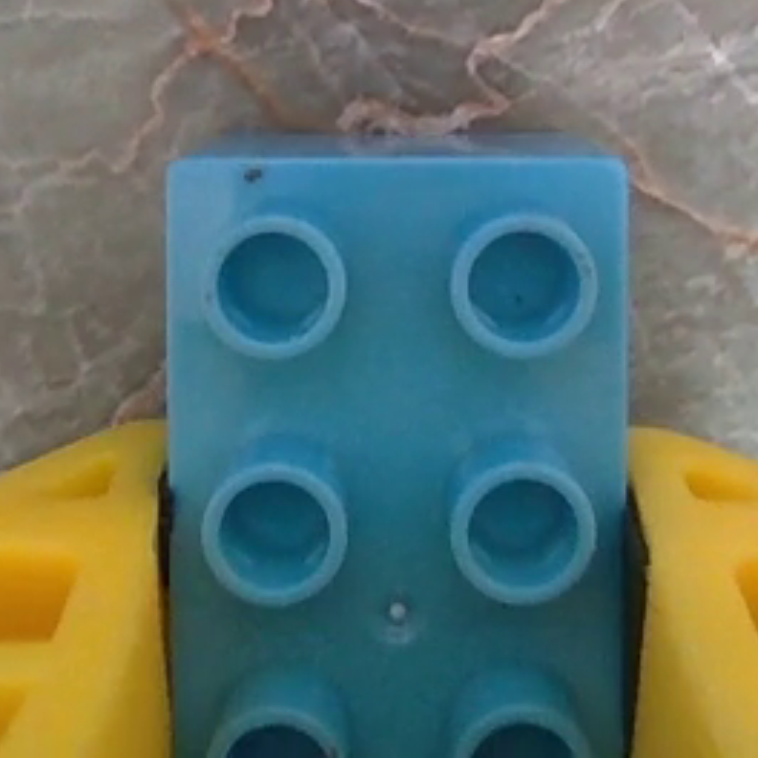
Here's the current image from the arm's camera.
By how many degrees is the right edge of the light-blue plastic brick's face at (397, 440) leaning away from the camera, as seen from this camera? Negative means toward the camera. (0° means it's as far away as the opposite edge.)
2
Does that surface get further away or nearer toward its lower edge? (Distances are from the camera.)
further away
